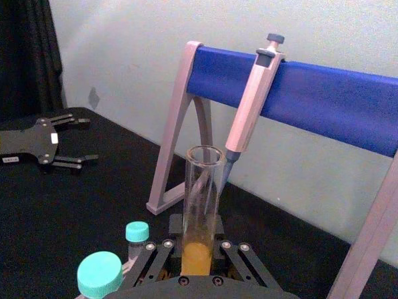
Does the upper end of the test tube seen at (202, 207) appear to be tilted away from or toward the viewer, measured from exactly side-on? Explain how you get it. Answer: Ends: upper (209, 145); lower (194, 276)
Axis, lower to upper (right, down, forward): x=0.09, y=-0.89, z=-0.45
Result: Toward the viewer.
